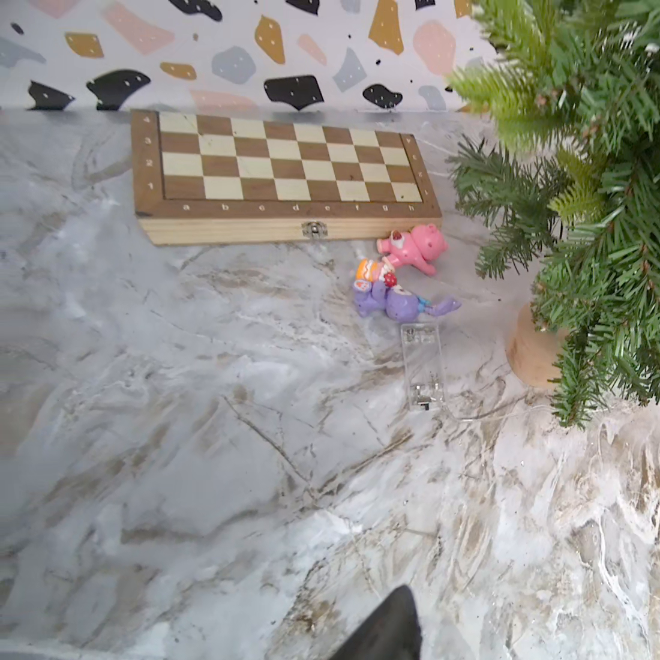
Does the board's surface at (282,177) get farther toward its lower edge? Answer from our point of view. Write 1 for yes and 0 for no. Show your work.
Normal (right, down, forward): (-0.08, -0.52, -0.85)
Result: 0
